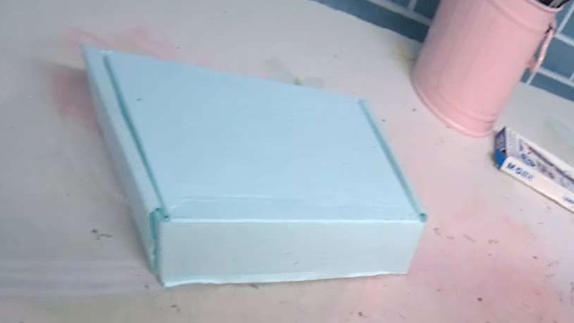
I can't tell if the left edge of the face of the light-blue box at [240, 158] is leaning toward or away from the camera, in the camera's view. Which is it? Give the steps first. Normal (right, down, forward): (0.25, -0.74, -0.62)
Result: toward
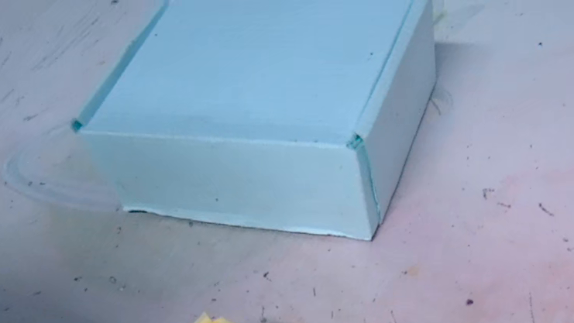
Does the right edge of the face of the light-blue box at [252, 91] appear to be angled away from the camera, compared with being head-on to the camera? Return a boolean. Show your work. Normal (right, down, forward): (-0.33, -0.78, -0.54)
Result: false
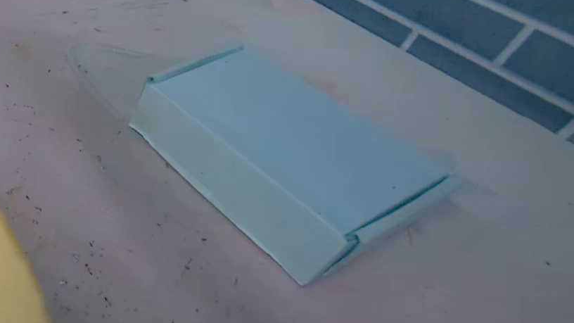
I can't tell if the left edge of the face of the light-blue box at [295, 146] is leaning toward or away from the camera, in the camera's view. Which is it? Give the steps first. Normal (right, down, forward): (0.40, -0.70, -0.59)
Result: toward
